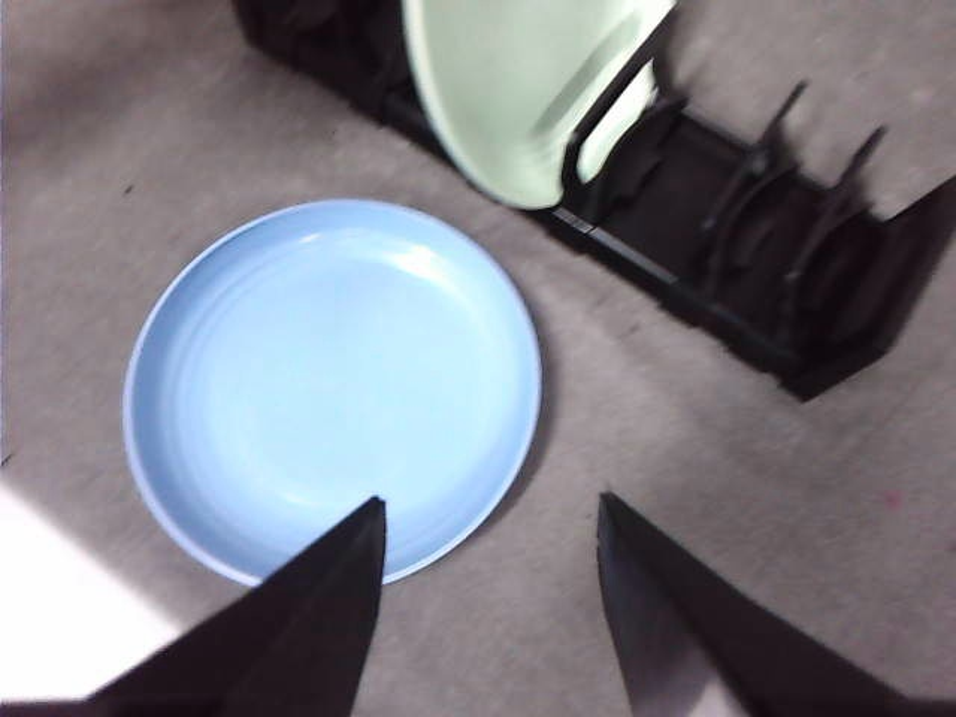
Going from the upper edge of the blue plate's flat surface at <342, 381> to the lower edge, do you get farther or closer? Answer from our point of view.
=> closer
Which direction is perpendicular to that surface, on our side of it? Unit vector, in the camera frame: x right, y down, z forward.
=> [0.02, -0.33, -0.94]
